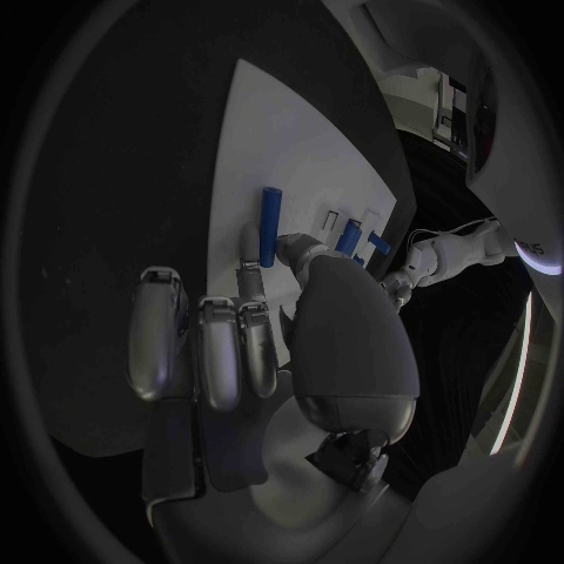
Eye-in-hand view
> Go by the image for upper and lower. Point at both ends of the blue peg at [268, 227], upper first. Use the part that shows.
[272, 187] and [266, 267]
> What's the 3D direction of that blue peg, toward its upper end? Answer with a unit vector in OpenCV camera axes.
[0.13, -0.68, -0.72]
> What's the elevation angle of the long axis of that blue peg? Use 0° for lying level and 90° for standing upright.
5 deg
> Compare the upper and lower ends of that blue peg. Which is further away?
lower
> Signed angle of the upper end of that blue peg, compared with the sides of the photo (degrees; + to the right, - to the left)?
4
